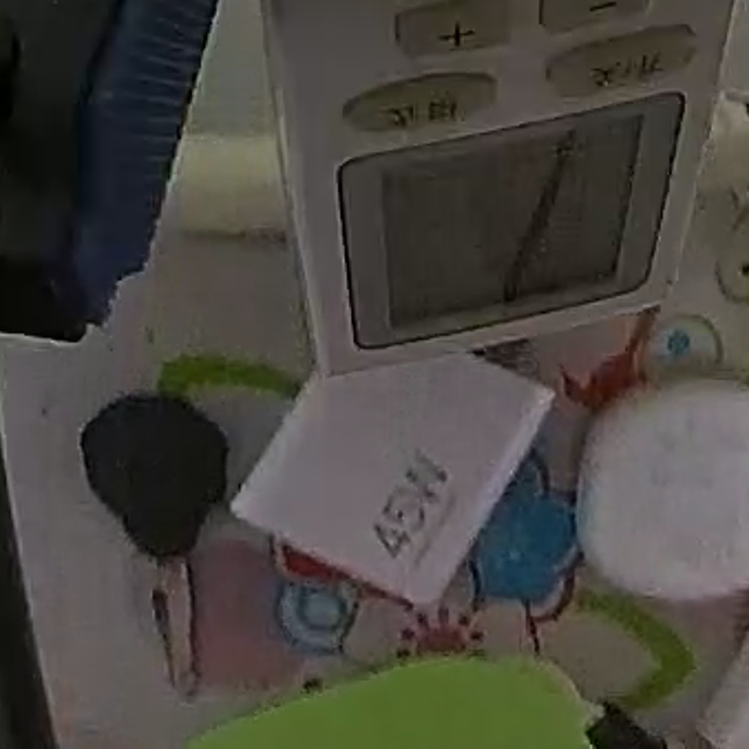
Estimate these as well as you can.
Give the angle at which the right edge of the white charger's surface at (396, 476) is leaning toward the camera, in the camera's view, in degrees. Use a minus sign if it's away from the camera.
0
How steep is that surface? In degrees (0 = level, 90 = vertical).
1°
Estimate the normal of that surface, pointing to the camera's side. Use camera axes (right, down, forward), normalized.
[-0.01, 0.02, -1.00]
